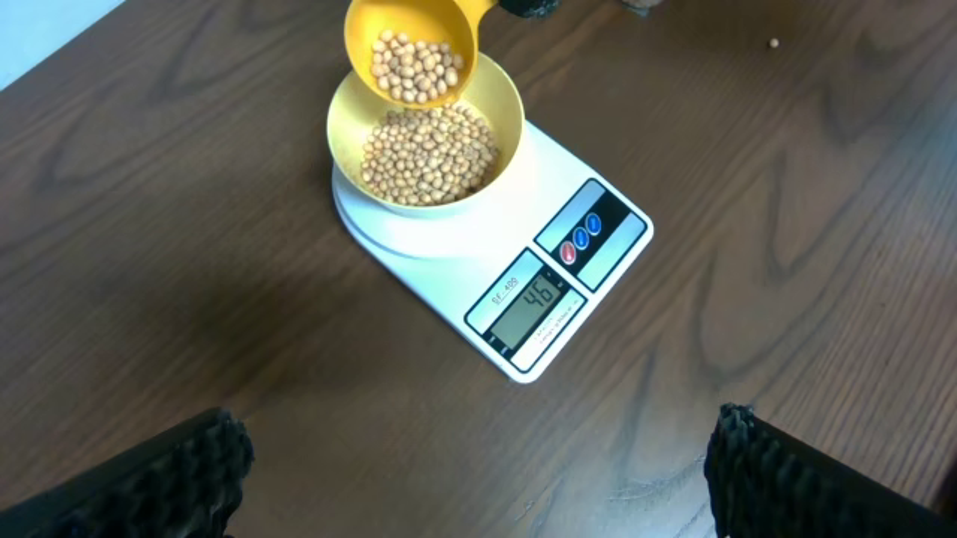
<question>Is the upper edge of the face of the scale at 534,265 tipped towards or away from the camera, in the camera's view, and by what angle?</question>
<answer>16 degrees away from the camera</answer>
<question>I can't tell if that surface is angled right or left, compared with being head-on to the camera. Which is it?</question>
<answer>Right</answer>
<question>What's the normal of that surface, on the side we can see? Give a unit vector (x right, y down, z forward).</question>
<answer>x=0.08, y=-0.26, z=-0.96</answer>
